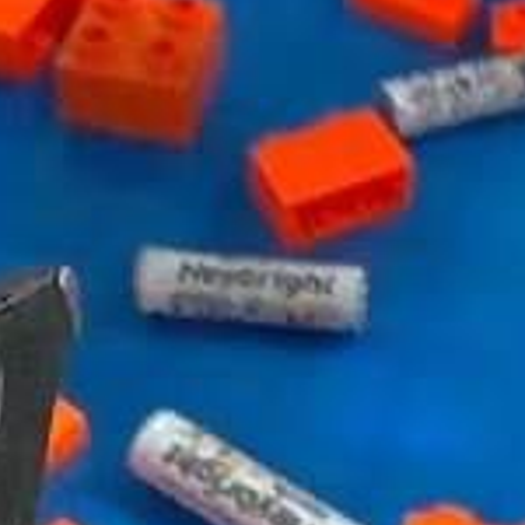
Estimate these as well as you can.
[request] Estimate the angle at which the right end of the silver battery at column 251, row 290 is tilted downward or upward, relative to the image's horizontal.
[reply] Downward by 6°
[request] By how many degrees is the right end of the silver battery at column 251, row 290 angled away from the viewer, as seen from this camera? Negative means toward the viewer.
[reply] -5
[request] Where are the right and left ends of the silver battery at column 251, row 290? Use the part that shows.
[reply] column 368, row 301 and column 133, row 278
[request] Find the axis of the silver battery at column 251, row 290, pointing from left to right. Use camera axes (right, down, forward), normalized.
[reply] (0.99, 0.10, -0.08)
